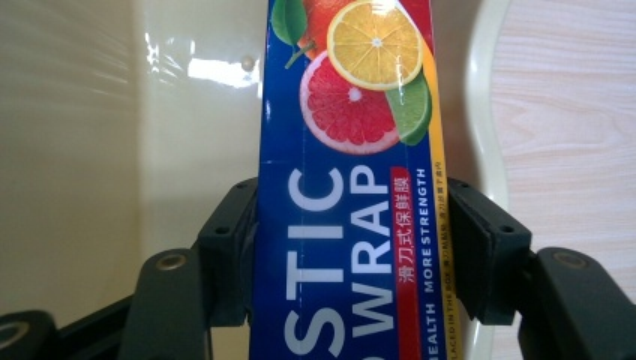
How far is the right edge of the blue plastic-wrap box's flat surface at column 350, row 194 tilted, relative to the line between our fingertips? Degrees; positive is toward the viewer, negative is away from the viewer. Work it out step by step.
Normal (right, down, forward): [0.03, -0.18, -0.98]
Line between the fingertips: [1.00, 0.00, 0.00]
Result: -2
